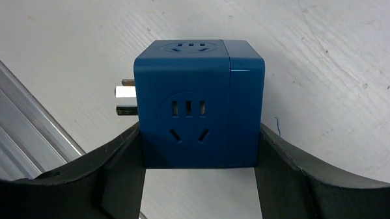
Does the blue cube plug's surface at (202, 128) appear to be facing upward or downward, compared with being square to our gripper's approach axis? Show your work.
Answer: Normal (right, down, forward): (-0.04, 0.40, -0.91)
Fingers: (0.02, -0.80, 0.60)
Result: up
